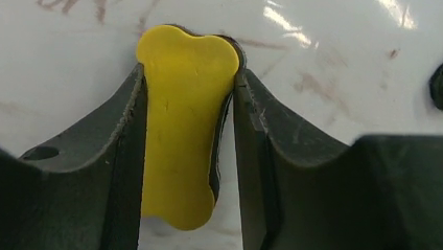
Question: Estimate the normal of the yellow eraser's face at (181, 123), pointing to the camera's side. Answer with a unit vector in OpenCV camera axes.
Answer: x=-0.05, y=0.24, z=-0.97

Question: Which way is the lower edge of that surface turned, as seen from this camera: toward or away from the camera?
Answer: away

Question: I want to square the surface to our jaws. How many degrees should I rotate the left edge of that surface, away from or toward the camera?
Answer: turn it toward the camera by 6°

